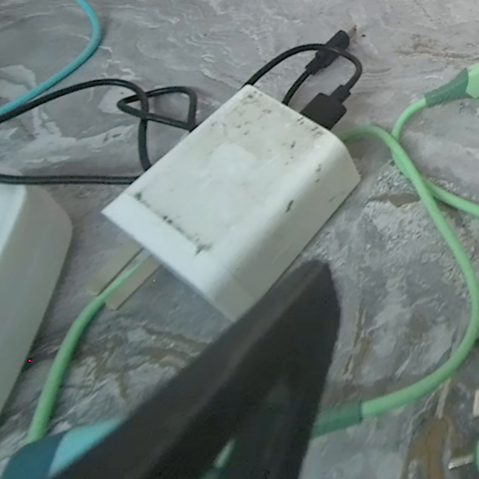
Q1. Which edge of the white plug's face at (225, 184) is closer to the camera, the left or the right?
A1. The right edge

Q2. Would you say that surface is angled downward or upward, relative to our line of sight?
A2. Upward

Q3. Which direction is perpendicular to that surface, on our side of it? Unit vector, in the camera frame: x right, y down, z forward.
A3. (-0.37, -0.46, -0.80)

